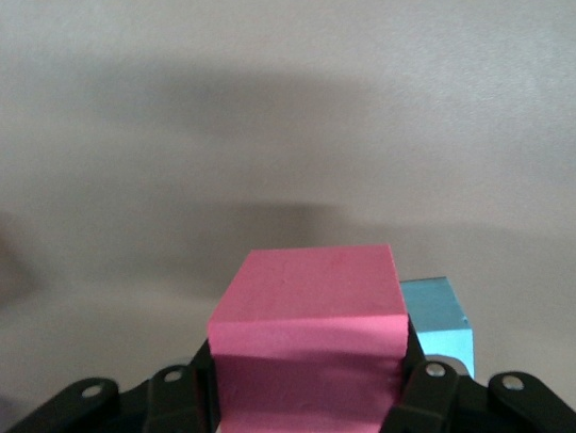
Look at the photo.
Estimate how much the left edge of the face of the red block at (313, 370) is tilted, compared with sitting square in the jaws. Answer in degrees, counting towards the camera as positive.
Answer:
-2
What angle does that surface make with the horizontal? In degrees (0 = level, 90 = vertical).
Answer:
6 deg
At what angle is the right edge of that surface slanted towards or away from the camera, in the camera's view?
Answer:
Towards by 6 deg
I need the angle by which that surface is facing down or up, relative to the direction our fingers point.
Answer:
Down by 1 deg
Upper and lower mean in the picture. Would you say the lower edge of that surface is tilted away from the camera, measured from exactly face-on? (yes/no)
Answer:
Yes
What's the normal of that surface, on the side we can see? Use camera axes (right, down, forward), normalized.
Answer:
[-0.15, 0.22, -0.96]
